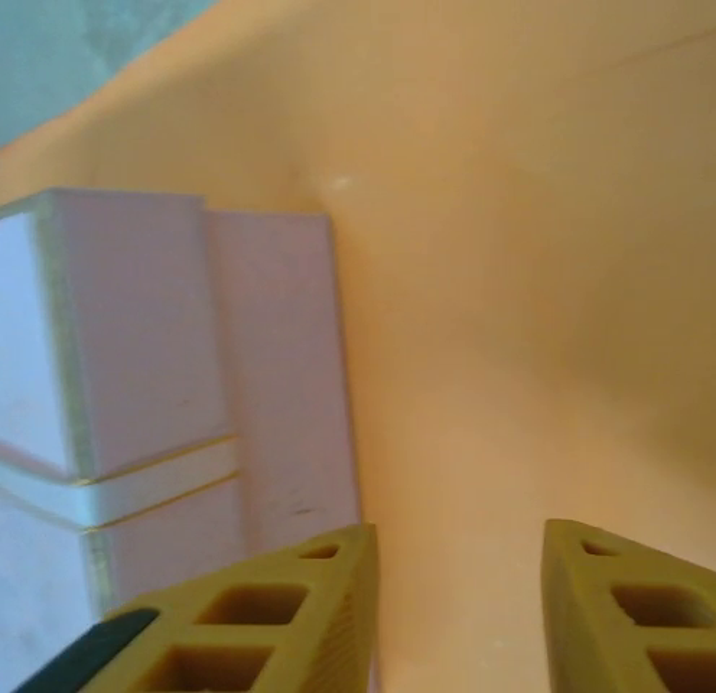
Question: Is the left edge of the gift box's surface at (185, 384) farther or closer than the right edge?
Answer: Closer

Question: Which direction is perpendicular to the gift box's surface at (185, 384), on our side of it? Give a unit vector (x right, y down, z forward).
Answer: (0.73, -0.02, -0.69)

